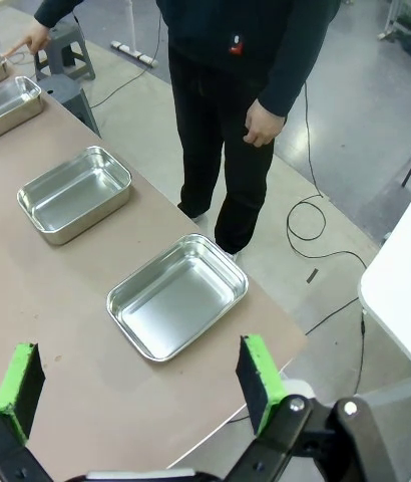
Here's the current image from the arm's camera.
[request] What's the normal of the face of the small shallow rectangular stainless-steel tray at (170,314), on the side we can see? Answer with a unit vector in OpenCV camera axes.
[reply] (0.10, -0.52, -0.85)
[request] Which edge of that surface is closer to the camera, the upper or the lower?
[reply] the lower edge
